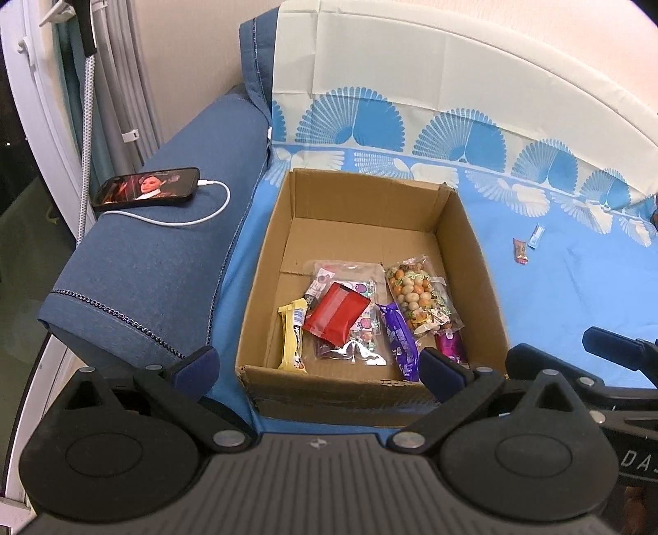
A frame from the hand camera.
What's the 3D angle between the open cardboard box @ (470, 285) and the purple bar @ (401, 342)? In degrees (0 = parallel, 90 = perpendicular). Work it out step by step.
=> Ends: upper (438, 197); lower (493, 375)
Axis, lower to upper (right, down, forward): x=0.06, y=-0.71, z=0.70
Other ends: upper (387, 302); lower (414, 382)
Other axis, lower to upper: x=-0.20, y=-0.77, z=0.61
Result: 16 deg
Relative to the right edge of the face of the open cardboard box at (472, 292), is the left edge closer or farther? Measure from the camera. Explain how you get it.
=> Normal (right, down, forward): x=-0.99, y=-0.12, z=-0.04
Result: farther
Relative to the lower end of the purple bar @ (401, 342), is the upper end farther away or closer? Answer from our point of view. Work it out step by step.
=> Ends: upper (387, 302); lower (414, 382)
Axis, lower to upper (right, down, forward): x=-0.20, y=-0.77, z=0.61
Result: farther away
